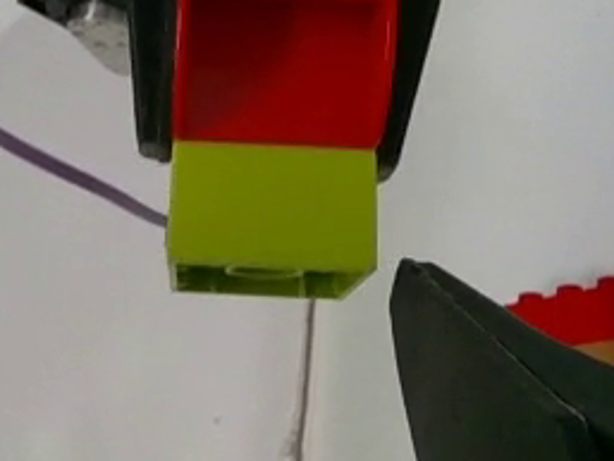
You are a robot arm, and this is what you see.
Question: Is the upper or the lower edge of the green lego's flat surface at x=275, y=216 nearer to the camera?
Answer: The lower edge

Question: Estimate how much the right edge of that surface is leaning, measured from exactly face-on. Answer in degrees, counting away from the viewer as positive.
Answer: 5

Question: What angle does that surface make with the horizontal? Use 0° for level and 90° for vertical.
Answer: 52°

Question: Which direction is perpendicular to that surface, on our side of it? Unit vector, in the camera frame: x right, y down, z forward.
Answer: (0.11, -0.21, -0.97)

